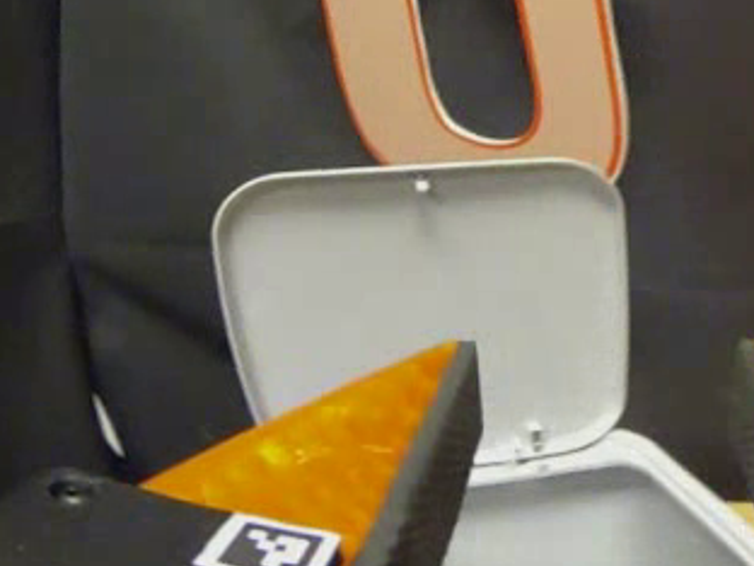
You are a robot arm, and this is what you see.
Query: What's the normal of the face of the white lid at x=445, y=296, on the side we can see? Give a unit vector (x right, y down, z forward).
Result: x=0.10, y=0.42, z=-0.90
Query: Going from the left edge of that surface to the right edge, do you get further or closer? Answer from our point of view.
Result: Further.
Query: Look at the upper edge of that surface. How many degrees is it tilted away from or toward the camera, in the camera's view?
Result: Toward the camera by 26 deg.
